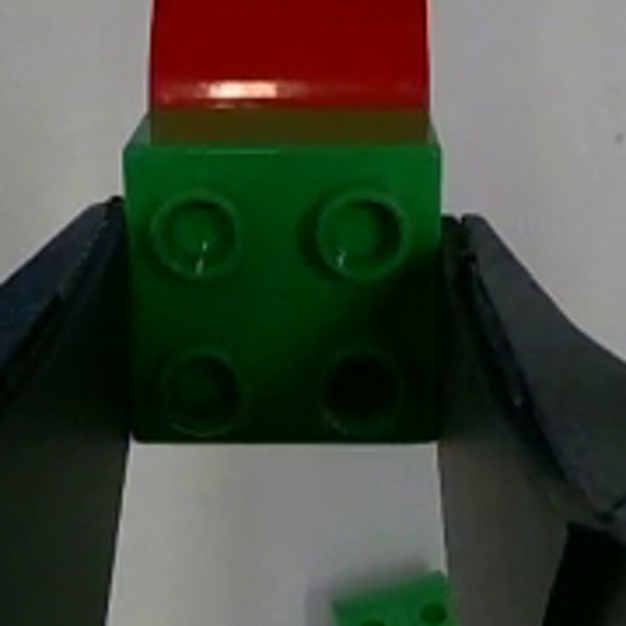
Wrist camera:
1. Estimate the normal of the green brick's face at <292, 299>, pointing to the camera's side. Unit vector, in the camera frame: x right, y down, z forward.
[-0.03, 0.27, -0.96]
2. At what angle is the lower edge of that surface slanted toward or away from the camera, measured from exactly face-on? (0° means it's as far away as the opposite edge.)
away by 15 deg
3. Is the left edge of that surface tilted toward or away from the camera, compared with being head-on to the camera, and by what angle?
away by 2 deg
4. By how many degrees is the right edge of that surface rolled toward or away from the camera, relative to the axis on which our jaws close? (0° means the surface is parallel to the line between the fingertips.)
0 deg
